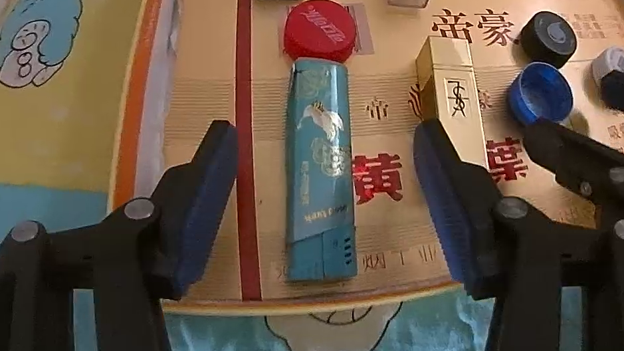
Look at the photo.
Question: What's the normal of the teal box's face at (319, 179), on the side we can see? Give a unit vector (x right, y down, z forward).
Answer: [0.14, -0.28, -0.95]

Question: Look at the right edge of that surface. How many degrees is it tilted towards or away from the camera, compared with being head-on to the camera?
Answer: 9° away from the camera

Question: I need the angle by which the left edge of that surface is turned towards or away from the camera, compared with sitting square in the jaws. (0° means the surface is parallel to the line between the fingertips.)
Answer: 9° towards the camera

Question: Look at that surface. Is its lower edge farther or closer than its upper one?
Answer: Closer

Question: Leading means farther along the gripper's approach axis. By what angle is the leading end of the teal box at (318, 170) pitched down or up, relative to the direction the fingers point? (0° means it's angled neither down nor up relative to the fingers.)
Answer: 37° up

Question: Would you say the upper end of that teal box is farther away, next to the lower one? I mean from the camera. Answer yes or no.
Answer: Yes

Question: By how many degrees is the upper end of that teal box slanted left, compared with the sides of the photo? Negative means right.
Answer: 1

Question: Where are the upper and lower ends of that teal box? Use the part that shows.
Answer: (316, 58) and (321, 280)

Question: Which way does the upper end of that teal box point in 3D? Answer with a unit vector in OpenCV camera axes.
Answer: [-0.01, -0.96, 0.28]

